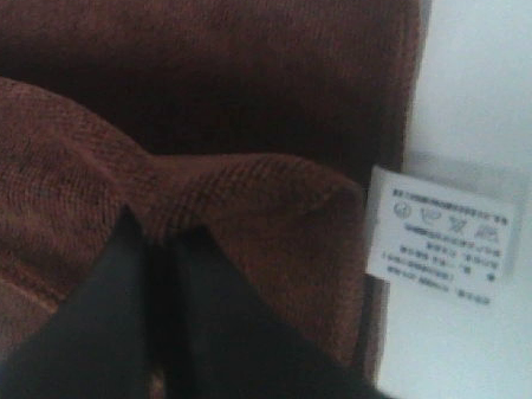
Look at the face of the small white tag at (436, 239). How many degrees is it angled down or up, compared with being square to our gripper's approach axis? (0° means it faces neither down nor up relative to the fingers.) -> Up by 19°
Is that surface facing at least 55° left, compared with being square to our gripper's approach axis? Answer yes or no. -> No
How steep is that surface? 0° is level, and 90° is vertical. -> 1°
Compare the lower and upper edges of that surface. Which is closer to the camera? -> The upper edge
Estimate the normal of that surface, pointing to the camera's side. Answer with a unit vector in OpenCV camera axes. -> (-0.35, 0.17, -0.92)
